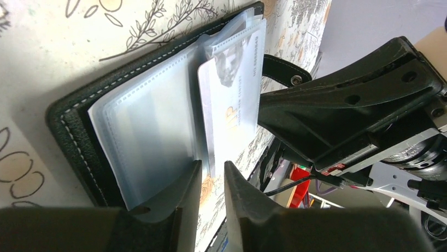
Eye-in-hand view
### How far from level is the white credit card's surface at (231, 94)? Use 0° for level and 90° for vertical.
5 deg

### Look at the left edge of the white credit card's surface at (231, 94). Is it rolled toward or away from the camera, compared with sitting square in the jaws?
toward the camera

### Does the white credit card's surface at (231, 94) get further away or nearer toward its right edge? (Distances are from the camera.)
further away

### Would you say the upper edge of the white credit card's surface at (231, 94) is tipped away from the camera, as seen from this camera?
nope

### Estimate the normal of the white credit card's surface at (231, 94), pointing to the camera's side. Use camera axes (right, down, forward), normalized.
x=0.82, y=0.37, z=-0.43

